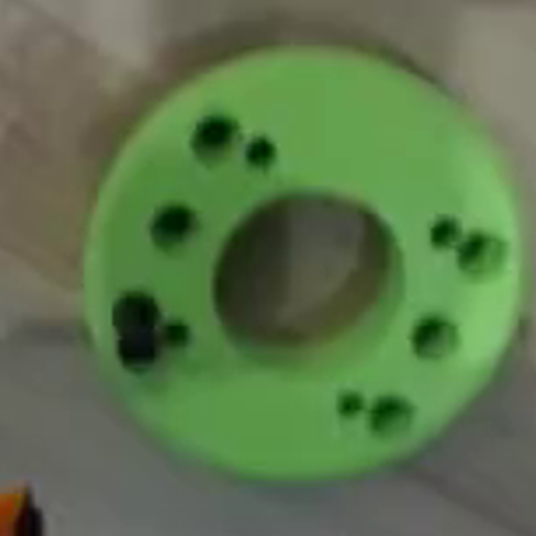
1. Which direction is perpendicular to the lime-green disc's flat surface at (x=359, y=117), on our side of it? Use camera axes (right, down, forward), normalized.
x=0.08, y=0.26, z=-0.96
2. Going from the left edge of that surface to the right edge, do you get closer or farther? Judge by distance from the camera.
farther
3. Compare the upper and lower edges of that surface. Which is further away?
the lower edge
